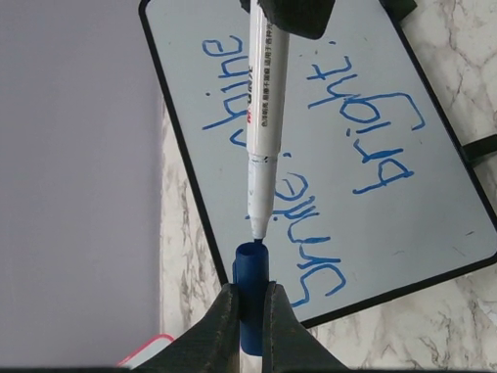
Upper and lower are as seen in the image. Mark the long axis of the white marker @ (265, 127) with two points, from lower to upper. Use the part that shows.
(258, 239) and (272, 1)
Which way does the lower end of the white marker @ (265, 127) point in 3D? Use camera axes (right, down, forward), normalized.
x=-0.04, y=0.89, z=0.46
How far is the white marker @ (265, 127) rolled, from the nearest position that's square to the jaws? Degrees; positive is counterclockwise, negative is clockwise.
-4
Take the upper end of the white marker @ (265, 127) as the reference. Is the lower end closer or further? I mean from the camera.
further
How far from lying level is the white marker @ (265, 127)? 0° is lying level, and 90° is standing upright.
17 degrees
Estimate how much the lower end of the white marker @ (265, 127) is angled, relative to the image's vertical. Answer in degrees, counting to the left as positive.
4
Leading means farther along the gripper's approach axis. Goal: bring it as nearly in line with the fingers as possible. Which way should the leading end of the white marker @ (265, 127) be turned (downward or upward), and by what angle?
turn it downward by 74 degrees
